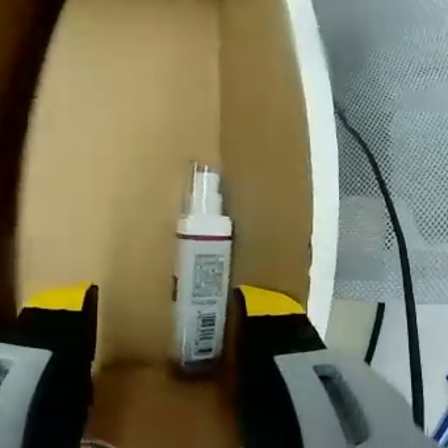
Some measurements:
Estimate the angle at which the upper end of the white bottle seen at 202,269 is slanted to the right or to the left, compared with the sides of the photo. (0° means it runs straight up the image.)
3° to the right
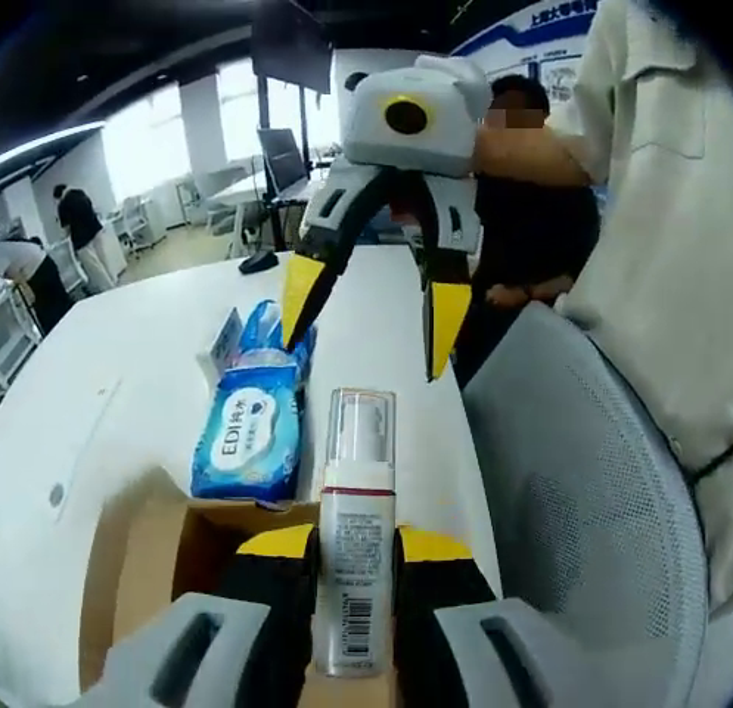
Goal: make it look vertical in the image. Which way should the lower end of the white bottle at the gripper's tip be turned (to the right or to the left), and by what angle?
turn it 3° to the right
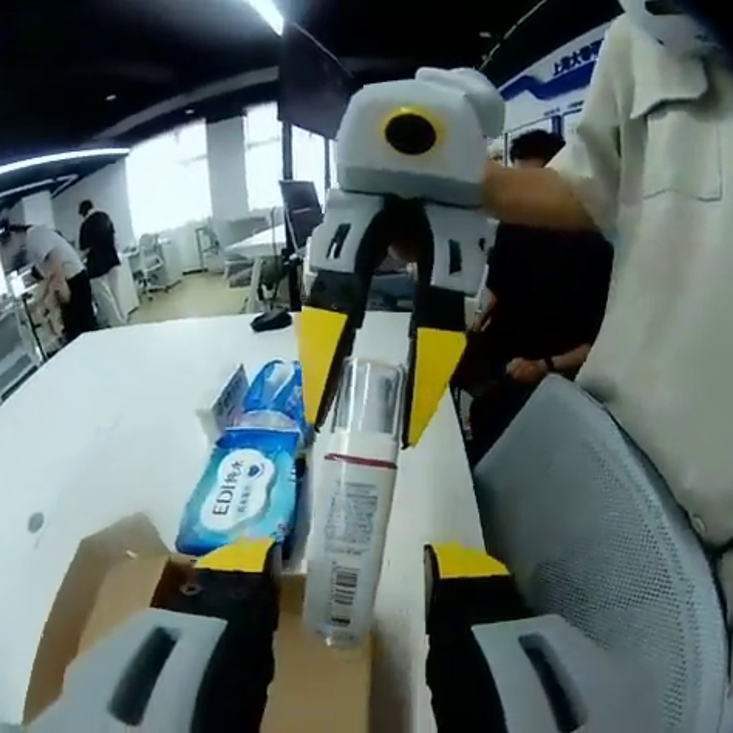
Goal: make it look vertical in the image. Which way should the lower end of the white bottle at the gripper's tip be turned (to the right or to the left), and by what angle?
turn it 8° to the right
